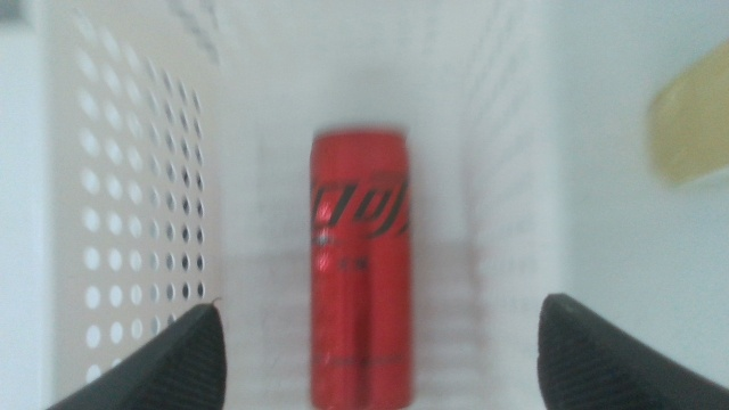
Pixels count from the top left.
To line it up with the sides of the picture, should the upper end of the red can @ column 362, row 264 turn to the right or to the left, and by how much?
turn it 1 deg to the right
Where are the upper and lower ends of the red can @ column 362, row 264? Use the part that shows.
column 359, row 128 and column 366, row 409
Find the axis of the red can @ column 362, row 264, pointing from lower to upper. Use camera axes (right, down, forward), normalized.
[-0.03, -1.00, 0.09]
